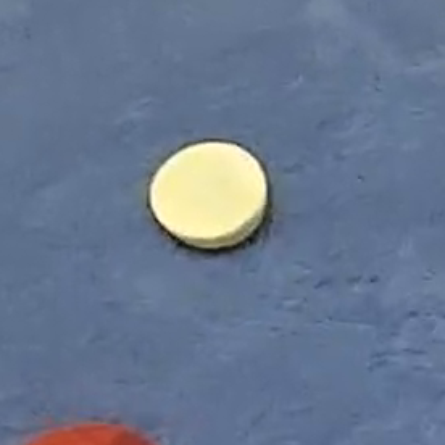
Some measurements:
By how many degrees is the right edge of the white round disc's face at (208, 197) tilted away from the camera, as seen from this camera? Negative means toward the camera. -12
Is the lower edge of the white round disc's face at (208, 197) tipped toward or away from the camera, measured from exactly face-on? Toward the camera.
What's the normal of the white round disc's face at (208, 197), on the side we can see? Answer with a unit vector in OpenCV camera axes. [-0.17, -0.49, -0.86]
